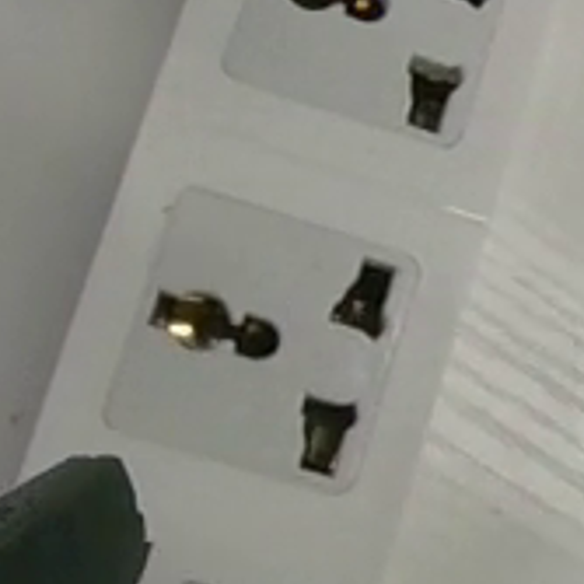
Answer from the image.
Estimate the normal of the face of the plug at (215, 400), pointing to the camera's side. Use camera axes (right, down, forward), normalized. (0.04, -0.12, -0.99)
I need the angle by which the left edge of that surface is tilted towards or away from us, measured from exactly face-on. 0 degrees
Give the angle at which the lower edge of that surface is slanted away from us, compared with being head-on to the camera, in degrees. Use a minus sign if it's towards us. -3
